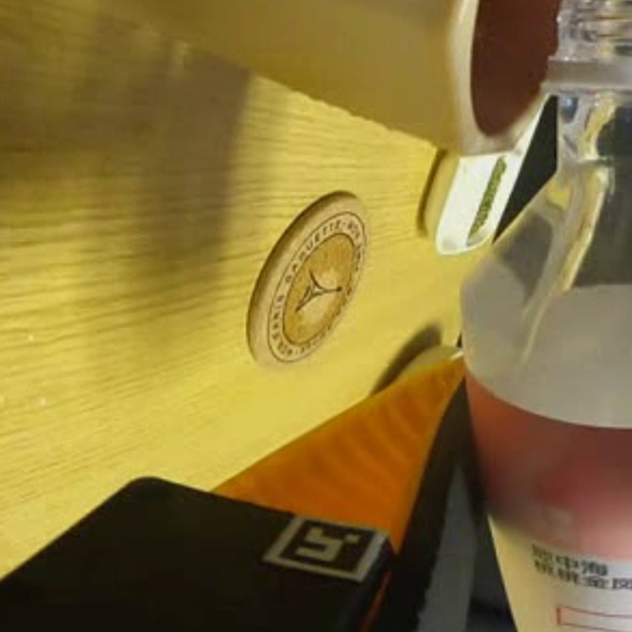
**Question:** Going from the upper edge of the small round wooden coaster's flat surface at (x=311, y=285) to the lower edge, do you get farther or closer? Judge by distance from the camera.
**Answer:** Farther

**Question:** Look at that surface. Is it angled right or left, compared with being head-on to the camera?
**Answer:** Right

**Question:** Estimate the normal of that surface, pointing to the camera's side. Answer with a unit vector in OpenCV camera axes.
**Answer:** [0.83, 0.35, -0.44]

